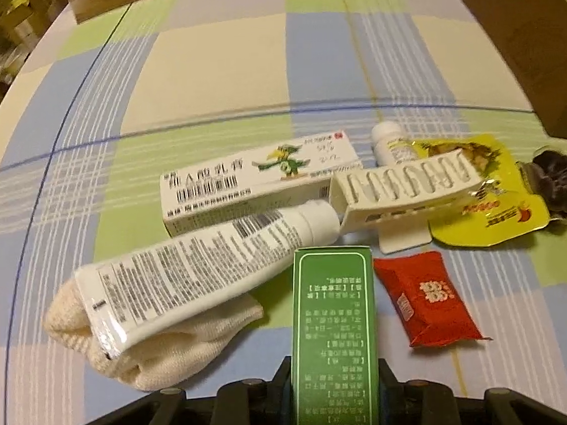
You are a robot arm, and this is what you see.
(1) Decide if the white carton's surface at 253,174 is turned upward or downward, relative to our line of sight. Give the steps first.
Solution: Normal (right, down, forward): [-0.05, -0.56, -0.83]
Result: Upward.
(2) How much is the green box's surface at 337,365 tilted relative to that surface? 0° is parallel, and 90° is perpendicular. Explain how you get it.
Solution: Normal (right, down, forward): [-0.15, -0.49, -0.86]
Other normal: [-0.05, -0.56, -0.83]
Result: 7°.
